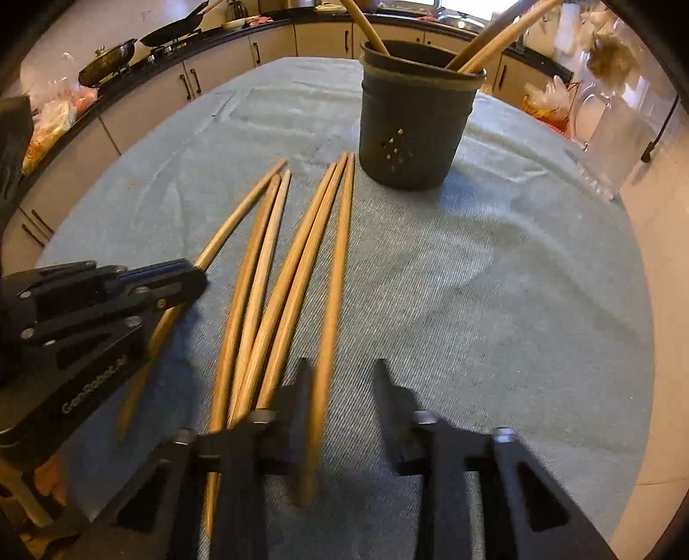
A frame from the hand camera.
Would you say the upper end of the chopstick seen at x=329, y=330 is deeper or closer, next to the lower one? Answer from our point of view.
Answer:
deeper
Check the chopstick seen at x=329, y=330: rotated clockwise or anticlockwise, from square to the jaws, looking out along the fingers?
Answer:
clockwise
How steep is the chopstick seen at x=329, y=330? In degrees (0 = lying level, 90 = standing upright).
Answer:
0°
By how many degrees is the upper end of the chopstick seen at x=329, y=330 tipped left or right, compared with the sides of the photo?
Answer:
8° right
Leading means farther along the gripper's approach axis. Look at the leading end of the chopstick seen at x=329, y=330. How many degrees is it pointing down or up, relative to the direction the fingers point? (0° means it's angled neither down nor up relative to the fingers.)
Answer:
50° up
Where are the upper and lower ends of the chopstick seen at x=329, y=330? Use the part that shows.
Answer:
x=354, y=153 and x=307, y=505
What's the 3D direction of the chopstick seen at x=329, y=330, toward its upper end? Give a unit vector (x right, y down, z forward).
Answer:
(0.11, -0.87, 0.48)
